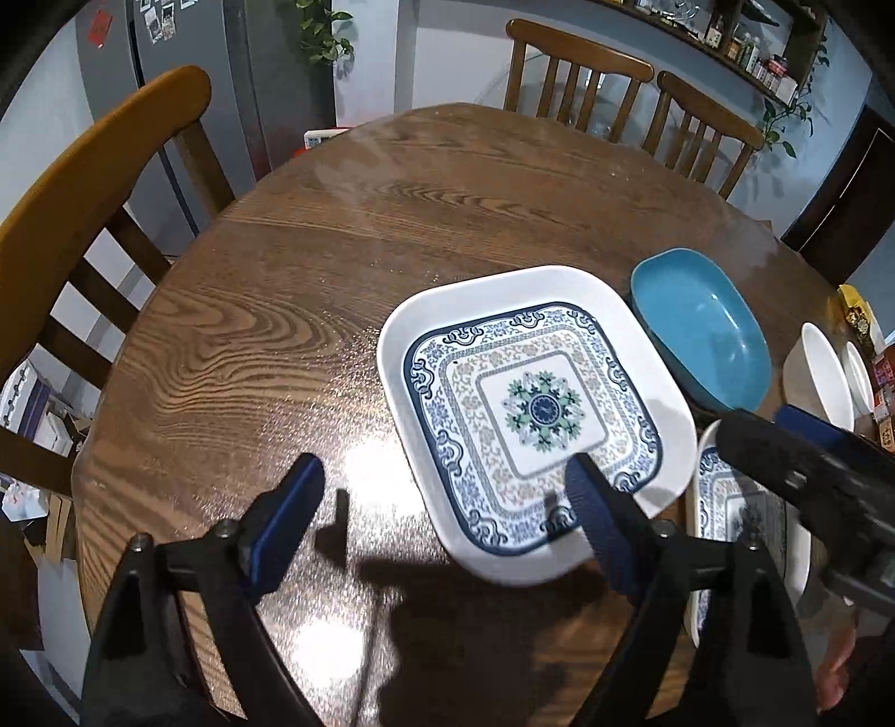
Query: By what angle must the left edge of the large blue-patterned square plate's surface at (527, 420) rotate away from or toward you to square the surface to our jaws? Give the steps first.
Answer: Normal (right, down, forward): (0.09, -0.48, -0.87)
Line between the fingertips: (1.00, 0.01, 0.01)
Result: turn it 5° away from me
